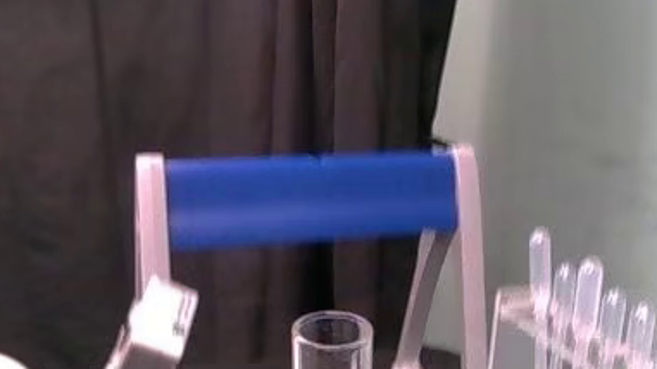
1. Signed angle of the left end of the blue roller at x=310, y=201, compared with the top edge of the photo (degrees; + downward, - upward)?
3
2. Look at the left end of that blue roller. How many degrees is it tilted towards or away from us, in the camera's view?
20° towards
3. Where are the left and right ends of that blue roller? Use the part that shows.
x=167, y=209 and x=454, y=193
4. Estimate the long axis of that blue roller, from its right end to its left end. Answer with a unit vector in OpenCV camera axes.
[-0.94, 0.05, -0.35]
